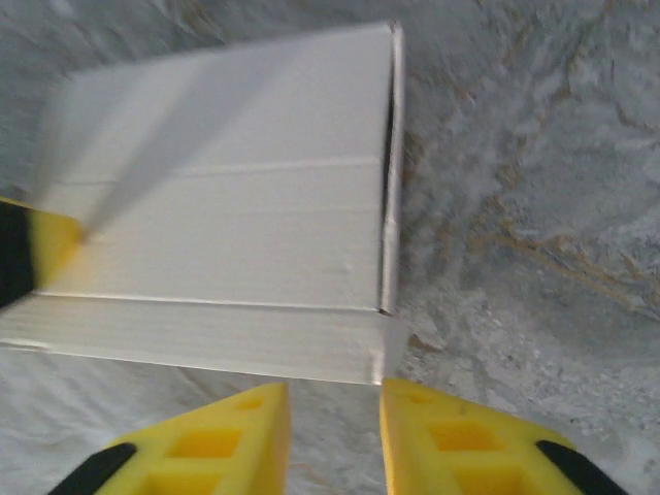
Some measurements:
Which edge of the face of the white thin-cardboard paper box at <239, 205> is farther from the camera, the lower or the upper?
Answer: the upper edge
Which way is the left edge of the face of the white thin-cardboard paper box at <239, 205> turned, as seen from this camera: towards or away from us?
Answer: away from us
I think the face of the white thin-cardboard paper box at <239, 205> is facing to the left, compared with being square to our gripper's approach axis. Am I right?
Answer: yes
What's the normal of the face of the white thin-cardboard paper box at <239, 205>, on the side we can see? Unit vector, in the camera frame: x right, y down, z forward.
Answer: (-0.27, -0.27, -0.92)
